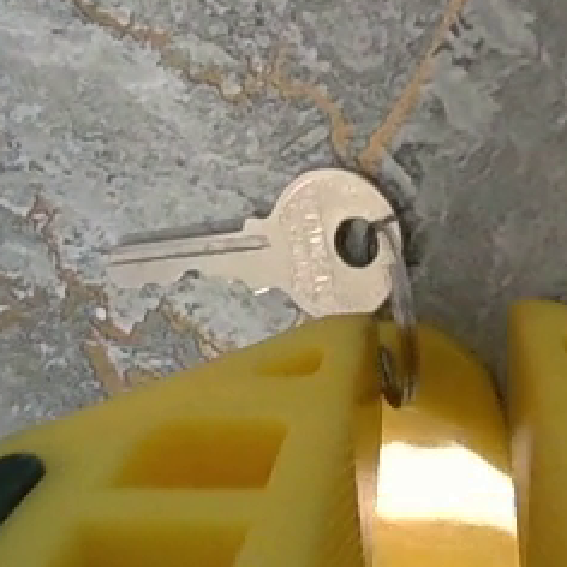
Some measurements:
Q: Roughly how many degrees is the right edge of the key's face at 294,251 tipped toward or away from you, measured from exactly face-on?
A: toward by 32°
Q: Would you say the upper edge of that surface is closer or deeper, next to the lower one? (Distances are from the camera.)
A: closer
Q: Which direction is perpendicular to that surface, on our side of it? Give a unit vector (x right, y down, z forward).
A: (-0.51, 0.33, -0.80)
